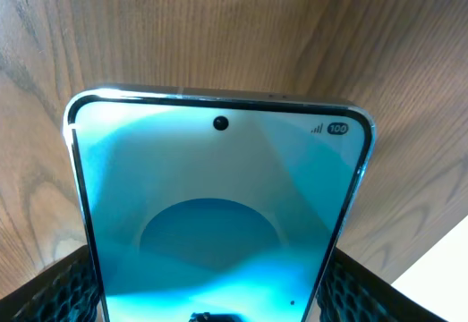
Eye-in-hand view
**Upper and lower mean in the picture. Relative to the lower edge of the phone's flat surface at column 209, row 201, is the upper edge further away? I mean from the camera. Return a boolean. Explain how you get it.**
Normal (right, down, forward): x=0.06, y=0.47, z=-0.88
Result: false

